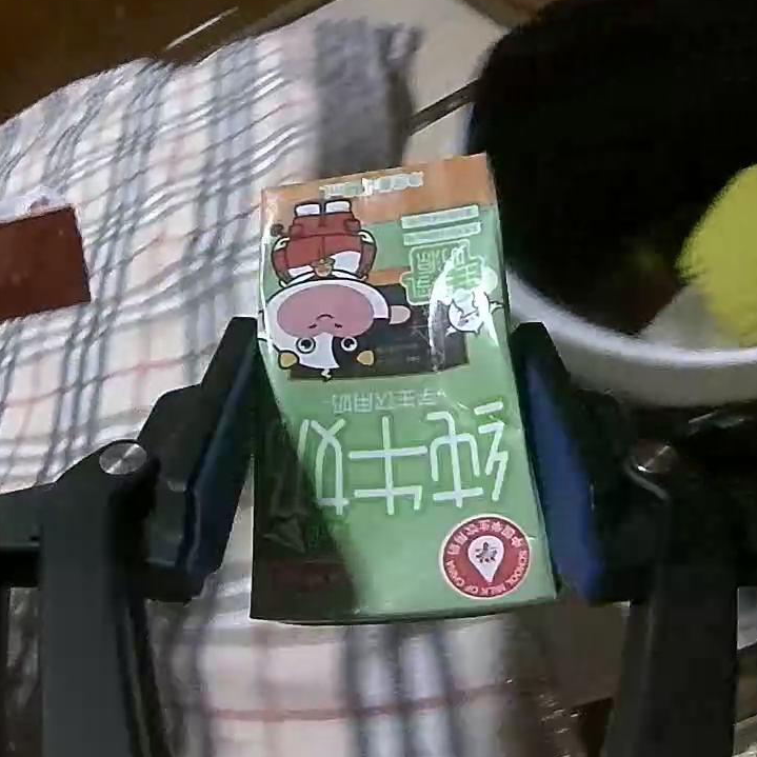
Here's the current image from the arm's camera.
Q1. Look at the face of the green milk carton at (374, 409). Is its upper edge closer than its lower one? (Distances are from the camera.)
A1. no

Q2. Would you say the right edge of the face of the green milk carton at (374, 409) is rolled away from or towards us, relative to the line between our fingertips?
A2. towards

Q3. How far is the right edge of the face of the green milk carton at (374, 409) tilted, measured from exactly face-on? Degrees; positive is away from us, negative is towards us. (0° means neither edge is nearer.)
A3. -10

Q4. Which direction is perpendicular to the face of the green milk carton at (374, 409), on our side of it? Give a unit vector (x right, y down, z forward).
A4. [-0.17, -0.24, -0.95]

